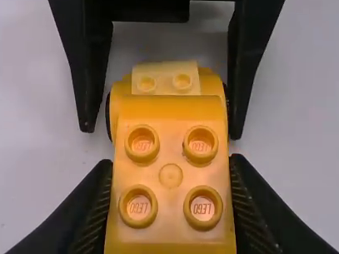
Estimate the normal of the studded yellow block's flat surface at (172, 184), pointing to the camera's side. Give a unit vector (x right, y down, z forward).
x=0.00, y=-0.39, z=-0.92
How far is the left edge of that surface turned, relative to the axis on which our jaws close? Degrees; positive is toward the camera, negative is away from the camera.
0
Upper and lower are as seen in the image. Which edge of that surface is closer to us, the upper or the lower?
Lower.
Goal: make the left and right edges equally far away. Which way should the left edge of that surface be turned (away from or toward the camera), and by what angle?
Turn it 1° away from the camera.
